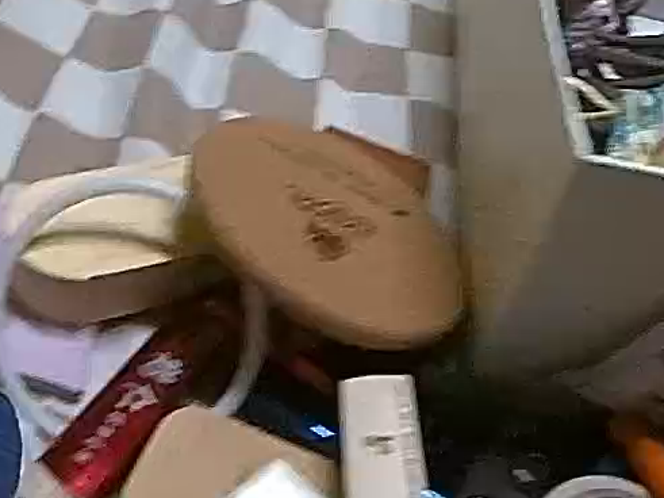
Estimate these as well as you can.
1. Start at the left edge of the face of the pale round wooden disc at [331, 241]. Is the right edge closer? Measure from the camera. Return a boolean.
false
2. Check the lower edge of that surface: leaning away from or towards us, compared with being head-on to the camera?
towards
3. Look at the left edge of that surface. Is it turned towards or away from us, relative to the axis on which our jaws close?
towards
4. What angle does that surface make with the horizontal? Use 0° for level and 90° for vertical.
21°
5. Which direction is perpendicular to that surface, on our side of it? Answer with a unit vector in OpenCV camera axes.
(0.48, -0.69, -0.53)
